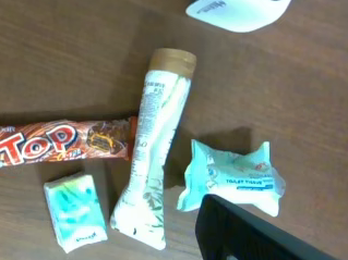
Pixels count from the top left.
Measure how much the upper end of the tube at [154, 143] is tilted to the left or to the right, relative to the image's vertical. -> Right by 13 degrees
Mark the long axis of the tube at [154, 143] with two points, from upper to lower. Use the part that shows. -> [176, 49] and [131, 240]
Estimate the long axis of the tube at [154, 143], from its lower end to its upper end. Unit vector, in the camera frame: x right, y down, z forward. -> [0.23, -0.97, 0.02]
